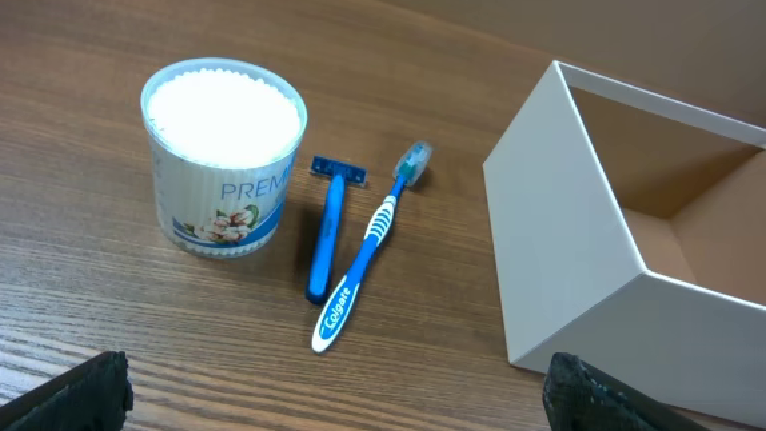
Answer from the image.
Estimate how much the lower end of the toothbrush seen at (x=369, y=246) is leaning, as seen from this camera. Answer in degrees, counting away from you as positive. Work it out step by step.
Ends: lower (x=315, y=352); upper (x=422, y=141)
Axis, upper to lower (right, down, forward): x=-0.32, y=0.64, z=-0.70
Result: -43
